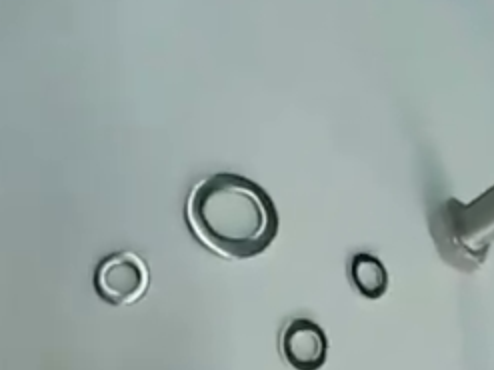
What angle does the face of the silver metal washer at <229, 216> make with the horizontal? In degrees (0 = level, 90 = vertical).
0 degrees
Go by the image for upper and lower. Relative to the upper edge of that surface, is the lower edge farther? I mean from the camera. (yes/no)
no
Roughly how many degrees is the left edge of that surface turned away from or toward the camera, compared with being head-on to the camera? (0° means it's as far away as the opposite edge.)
toward by 14 degrees
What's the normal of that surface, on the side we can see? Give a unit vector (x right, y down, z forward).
[0.25, -0.53, -0.81]
